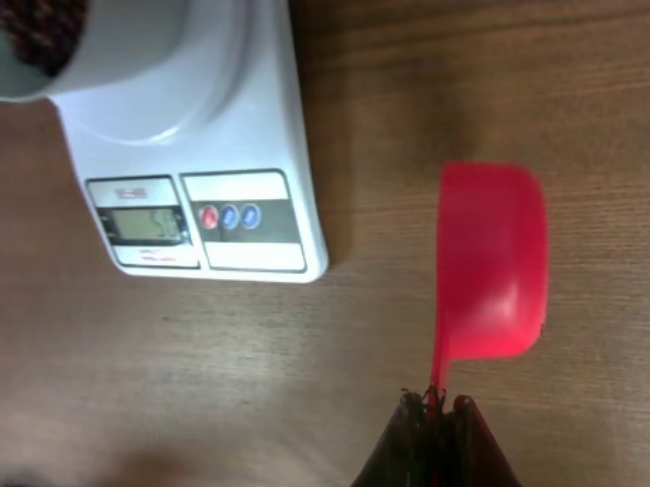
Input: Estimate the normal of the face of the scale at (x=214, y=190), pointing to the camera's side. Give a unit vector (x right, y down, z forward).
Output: (-0.51, 0.34, -0.79)
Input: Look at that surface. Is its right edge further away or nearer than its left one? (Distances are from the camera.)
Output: Nearer
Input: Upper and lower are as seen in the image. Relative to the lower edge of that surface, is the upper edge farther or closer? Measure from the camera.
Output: Closer
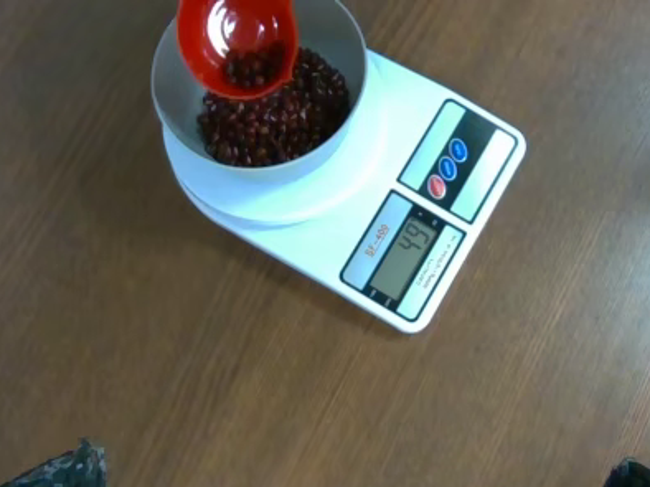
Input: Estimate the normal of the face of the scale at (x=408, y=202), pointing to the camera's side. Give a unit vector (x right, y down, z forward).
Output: (-0.03, -0.24, -0.97)
